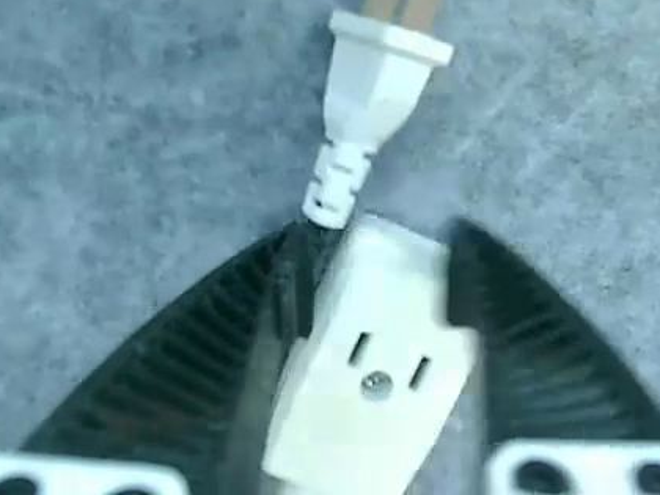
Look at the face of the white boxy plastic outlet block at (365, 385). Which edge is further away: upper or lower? the lower edge
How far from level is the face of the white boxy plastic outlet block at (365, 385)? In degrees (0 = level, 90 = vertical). 1 degree
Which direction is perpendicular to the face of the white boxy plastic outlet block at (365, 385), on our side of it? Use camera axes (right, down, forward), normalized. (-0.02, 0.30, -0.95)
